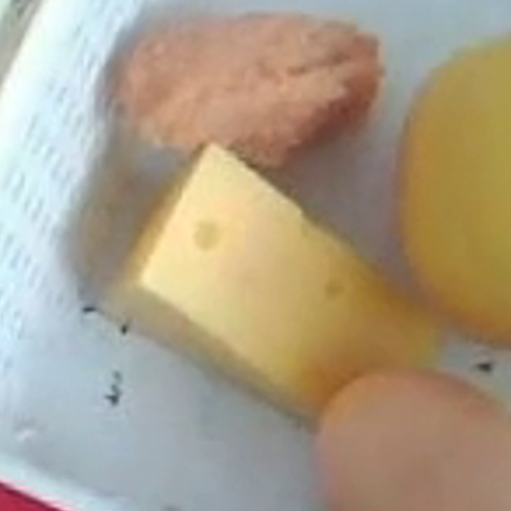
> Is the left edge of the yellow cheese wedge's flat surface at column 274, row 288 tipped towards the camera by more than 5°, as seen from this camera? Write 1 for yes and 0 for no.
1
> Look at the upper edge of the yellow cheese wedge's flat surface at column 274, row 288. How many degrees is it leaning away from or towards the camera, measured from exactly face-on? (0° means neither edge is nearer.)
Towards by 5°.
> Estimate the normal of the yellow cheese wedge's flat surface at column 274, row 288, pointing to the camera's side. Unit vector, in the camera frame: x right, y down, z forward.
(0.46, 0.06, -0.89)
